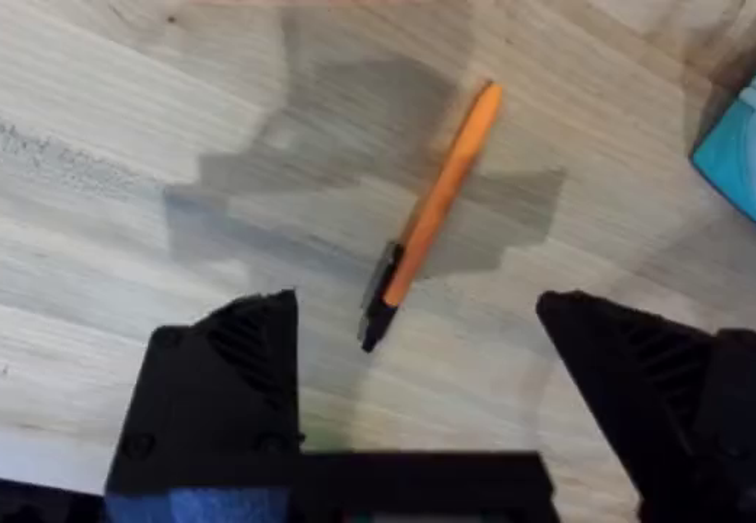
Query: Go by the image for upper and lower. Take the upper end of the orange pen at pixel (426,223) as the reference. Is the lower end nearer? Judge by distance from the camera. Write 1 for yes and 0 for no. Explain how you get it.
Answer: Ends: lower (361,348); upper (499,85)
Axis, upper to lower (right, down, forward): x=-0.41, y=0.83, z=0.38
Result: 0
